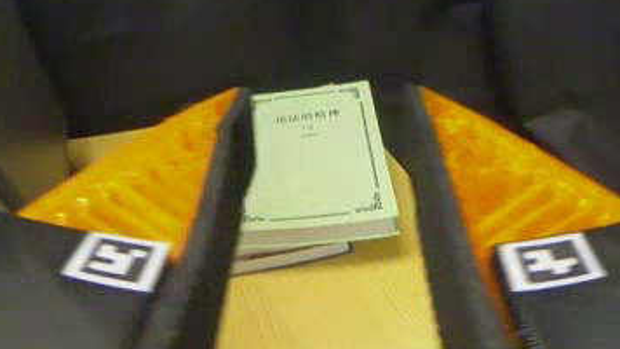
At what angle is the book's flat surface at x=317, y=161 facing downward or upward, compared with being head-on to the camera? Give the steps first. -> Normal (right, down, forward): x=-0.23, y=-0.52, z=-0.83
Result: up by 33 deg
